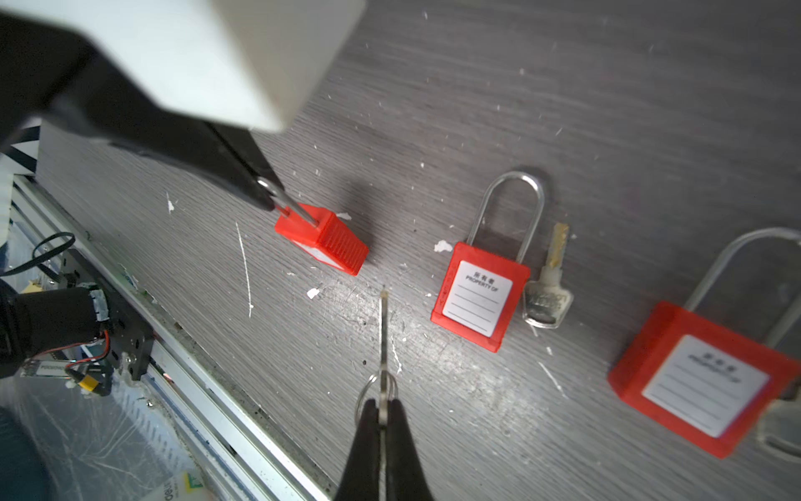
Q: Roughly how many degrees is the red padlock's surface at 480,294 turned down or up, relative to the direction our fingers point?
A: 24 deg up
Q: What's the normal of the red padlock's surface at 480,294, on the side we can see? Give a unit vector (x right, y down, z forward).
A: [-0.36, 0.05, -0.93]
